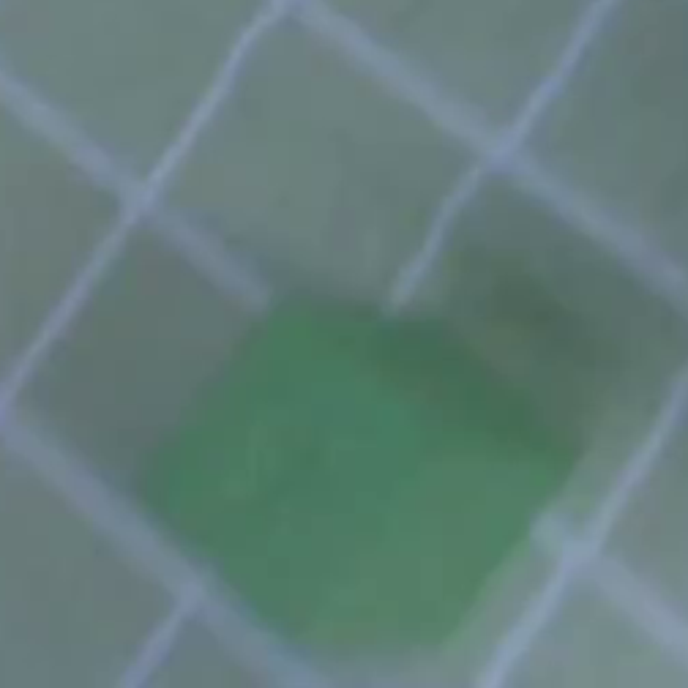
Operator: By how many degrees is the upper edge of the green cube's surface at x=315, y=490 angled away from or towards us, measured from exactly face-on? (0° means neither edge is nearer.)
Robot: 2 deg away
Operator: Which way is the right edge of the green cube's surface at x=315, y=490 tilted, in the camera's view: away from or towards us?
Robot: towards
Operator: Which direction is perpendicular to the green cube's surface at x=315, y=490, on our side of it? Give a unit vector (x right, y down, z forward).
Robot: x=-0.64, y=-0.07, z=-0.77
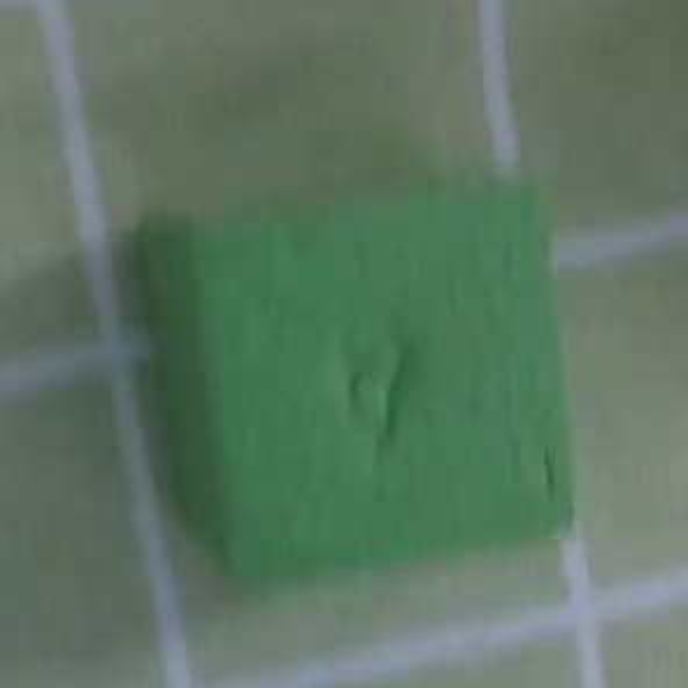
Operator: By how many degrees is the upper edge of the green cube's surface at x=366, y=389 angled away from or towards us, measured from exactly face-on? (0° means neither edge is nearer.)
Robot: 6 deg towards
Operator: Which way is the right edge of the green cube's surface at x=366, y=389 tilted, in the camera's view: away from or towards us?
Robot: away
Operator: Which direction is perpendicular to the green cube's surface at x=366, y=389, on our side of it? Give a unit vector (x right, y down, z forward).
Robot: x=0.24, y=0.08, z=-0.97
